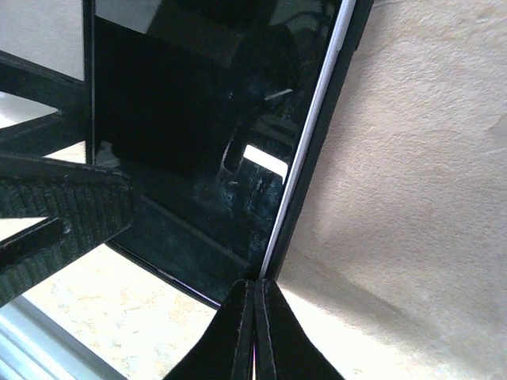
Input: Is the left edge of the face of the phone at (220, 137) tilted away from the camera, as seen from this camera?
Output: yes
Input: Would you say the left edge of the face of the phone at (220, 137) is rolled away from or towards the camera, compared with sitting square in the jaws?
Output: away
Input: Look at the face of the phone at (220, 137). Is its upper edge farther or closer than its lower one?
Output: closer
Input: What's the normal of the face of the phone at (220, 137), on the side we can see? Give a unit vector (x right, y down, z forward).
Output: x=-0.37, y=0.30, z=-0.88
